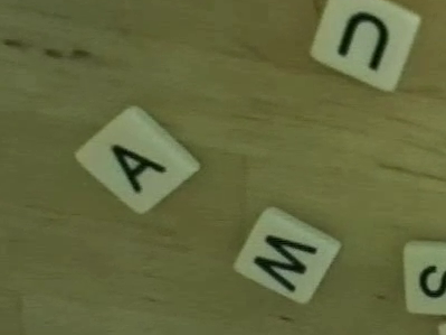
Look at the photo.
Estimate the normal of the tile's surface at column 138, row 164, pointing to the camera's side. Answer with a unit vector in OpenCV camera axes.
[-0.43, 0.30, -0.85]
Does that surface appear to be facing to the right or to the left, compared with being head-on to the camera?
To the left
